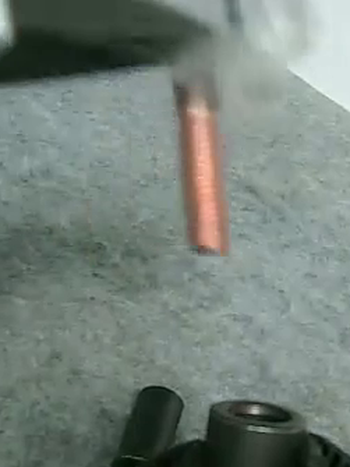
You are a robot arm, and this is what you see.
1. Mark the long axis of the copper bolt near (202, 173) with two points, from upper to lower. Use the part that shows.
(195, 84) and (209, 255)
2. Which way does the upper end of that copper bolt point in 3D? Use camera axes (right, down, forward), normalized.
(-0.06, -0.97, 0.23)
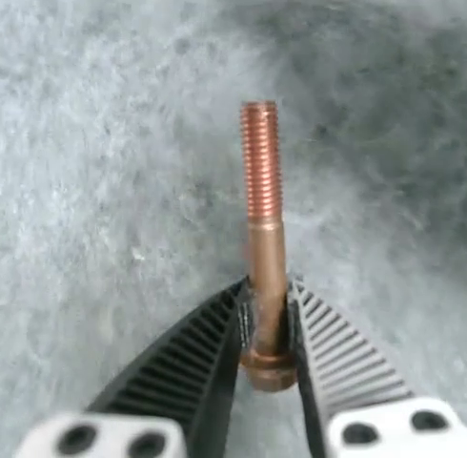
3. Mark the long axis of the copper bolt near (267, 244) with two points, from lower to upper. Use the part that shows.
(272, 391) and (261, 101)
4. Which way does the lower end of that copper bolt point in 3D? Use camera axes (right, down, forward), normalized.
(0.04, 1.00, 0.08)
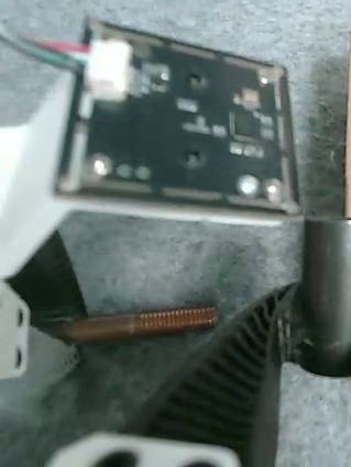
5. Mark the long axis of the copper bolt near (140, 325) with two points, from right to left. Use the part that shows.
(217, 315) and (54, 335)
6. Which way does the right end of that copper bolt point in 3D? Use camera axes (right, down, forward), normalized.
(0.99, -0.07, -0.08)
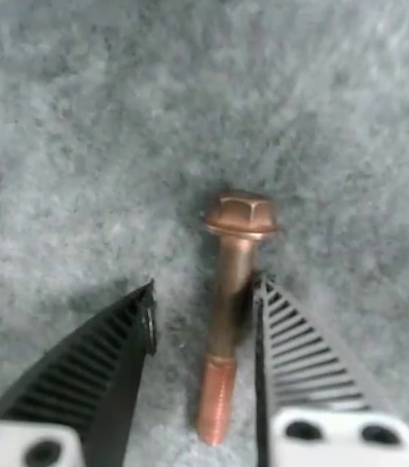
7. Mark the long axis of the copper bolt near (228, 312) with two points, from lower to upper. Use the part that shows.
(210, 444) and (244, 192)
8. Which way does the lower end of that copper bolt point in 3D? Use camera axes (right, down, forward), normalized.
(-0.11, 0.96, 0.25)
